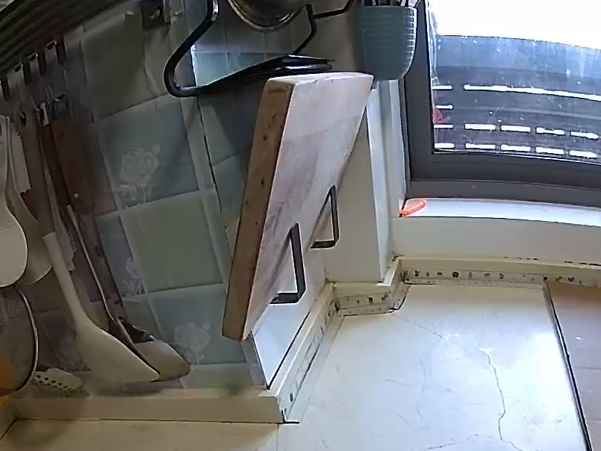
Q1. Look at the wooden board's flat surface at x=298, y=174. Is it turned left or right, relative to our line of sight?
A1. right

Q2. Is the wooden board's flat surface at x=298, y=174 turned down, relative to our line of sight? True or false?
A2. true

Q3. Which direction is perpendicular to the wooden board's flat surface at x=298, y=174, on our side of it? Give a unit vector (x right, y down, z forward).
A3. (0.93, 0.29, -0.21)

